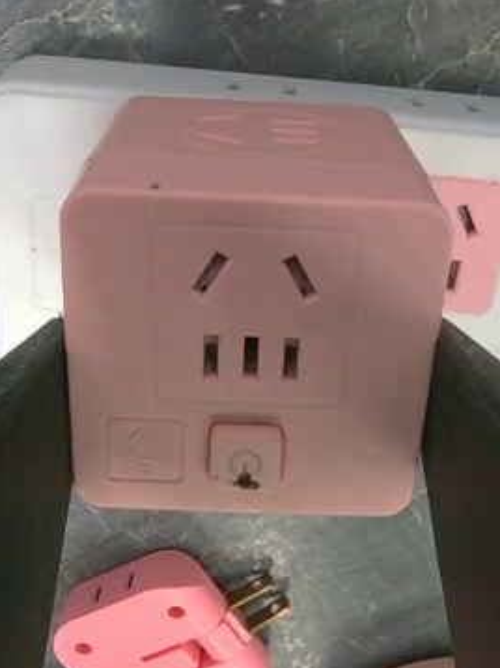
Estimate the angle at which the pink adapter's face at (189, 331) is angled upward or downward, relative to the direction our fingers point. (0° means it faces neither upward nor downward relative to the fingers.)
29° upward

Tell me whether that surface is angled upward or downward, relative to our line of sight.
downward

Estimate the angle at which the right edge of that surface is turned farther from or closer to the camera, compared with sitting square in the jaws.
1° farther from the camera

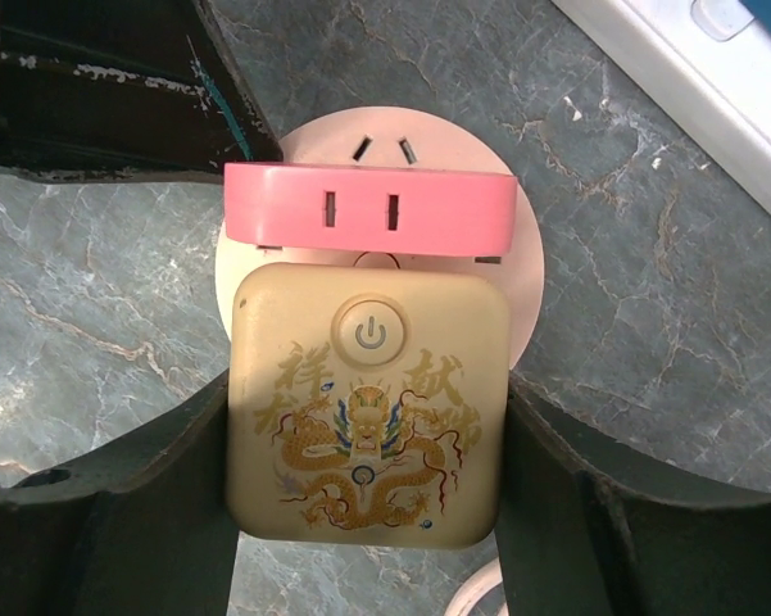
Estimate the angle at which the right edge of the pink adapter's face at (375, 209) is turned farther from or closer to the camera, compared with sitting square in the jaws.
3° closer to the camera

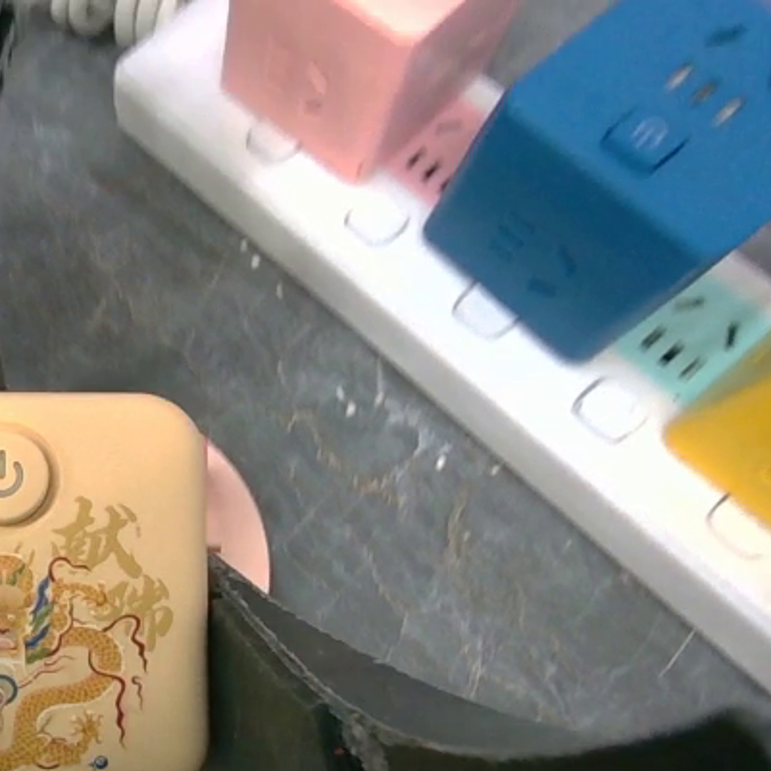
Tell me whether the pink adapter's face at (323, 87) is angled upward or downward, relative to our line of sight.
downward

